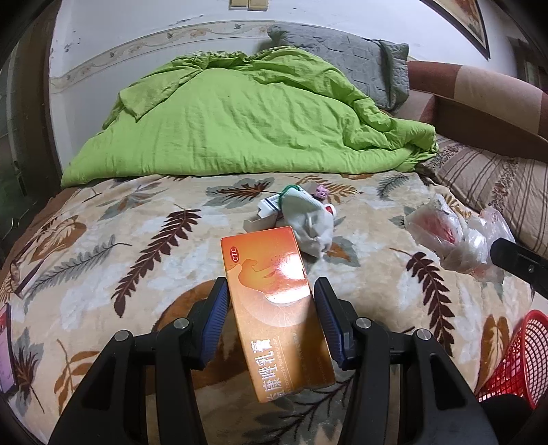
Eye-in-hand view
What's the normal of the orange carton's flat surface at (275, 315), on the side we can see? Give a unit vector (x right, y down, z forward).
(0.12, -0.56, -0.82)
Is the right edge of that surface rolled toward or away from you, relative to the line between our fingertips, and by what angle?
6° away
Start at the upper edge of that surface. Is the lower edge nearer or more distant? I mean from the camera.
nearer
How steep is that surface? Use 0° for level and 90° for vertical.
23°
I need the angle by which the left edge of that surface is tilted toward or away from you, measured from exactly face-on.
7° toward
